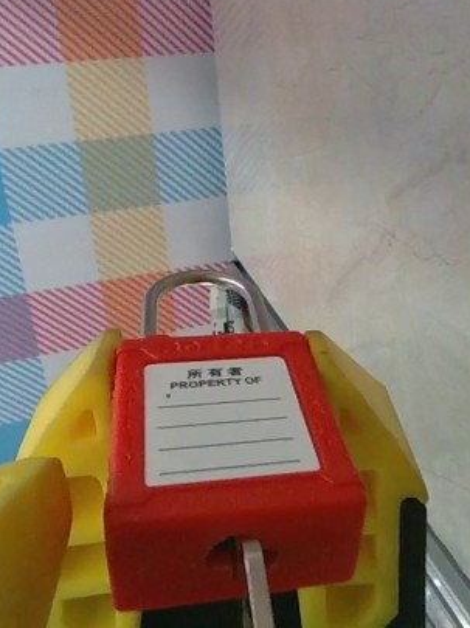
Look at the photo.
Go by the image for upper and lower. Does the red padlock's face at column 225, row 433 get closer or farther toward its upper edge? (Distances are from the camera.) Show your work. Normal (right, down, forward): x=0.03, y=-0.85, z=-0.53
Result: farther
